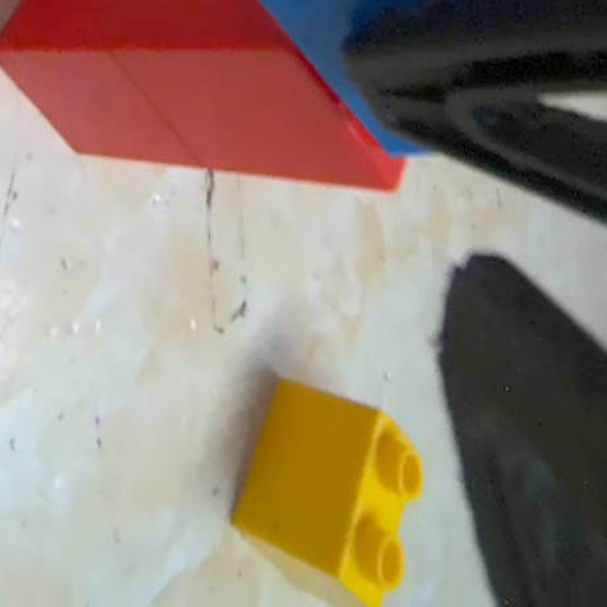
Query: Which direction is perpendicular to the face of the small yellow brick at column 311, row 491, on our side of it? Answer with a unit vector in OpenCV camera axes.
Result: (-0.49, -0.45, -0.75)
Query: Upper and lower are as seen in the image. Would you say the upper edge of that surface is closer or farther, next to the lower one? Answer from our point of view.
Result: farther
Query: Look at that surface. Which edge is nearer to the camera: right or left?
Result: the right edge
